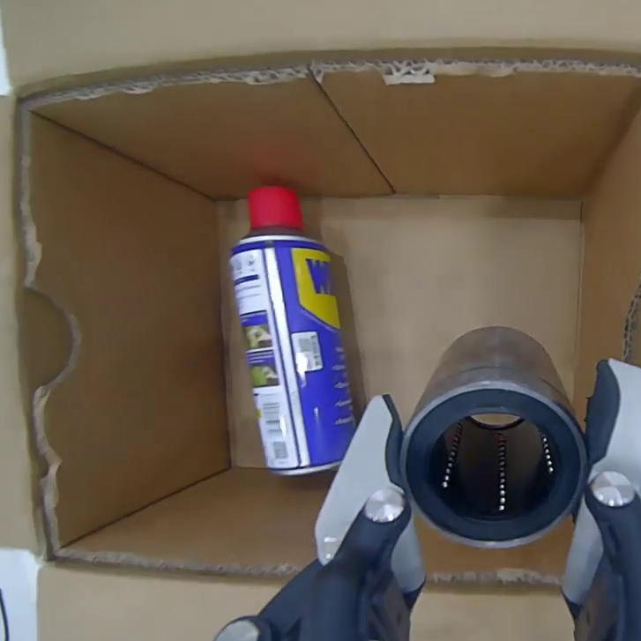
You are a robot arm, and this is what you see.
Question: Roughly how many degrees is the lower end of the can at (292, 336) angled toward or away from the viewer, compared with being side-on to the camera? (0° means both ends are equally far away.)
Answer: Toward by 4 degrees.

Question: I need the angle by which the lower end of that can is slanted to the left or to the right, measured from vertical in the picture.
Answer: Right by 8 degrees.

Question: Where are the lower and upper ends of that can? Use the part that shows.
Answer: (313, 473) and (271, 185)

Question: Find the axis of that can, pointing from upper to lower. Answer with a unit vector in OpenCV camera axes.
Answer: x=0.10, y=0.99, z=-0.10

